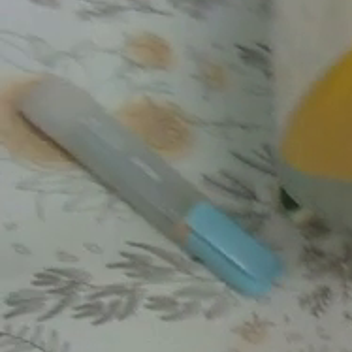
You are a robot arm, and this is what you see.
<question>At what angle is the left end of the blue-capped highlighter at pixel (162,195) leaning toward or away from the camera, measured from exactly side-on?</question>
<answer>Away by 6°</answer>
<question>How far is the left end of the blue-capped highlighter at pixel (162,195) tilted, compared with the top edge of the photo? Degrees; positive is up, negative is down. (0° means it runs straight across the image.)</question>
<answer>39</answer>
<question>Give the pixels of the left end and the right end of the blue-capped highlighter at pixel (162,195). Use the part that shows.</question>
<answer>(31,88) and (272,284)</answer>
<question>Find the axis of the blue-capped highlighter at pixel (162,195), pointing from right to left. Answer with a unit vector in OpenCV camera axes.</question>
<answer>[-0.74, -0.67, 0.11]</answer>
